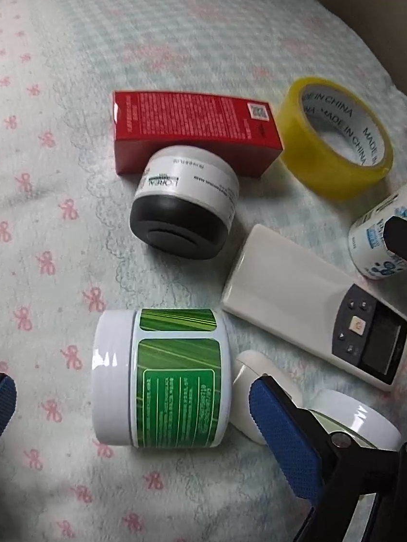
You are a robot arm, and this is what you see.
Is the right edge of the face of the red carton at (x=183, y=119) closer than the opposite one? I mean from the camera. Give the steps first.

Normal (right, down, forward): x=0.19, y=-0.12, z=-0.97
Result: No.

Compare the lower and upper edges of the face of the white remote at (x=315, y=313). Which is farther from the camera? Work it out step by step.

Normal (right, down, forward): x=0.12, y=-0.26, z=-0.96
Result: The upper edge.

